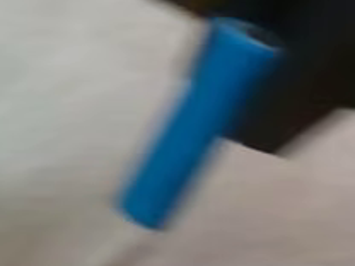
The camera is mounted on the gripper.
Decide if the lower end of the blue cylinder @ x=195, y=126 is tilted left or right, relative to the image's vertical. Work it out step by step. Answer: Ends: lower x=136, y=221; upper x=257, y=27
Result: left
